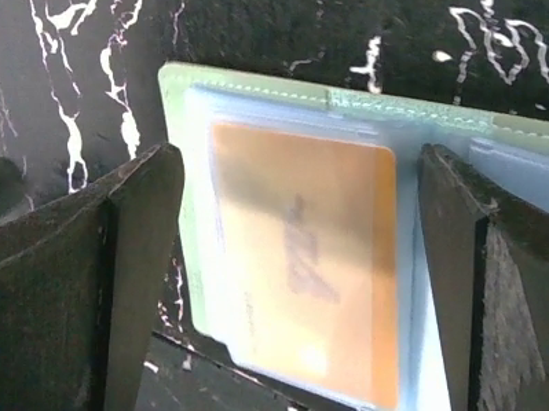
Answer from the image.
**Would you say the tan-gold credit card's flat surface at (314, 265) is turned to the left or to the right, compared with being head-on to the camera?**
left

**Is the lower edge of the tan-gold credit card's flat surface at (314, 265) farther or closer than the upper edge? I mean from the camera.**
farther

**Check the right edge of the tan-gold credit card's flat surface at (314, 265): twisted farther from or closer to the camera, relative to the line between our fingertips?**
closer

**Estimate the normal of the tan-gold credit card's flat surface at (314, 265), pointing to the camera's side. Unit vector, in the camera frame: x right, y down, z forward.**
(-0.52, 0.45, -0.73)

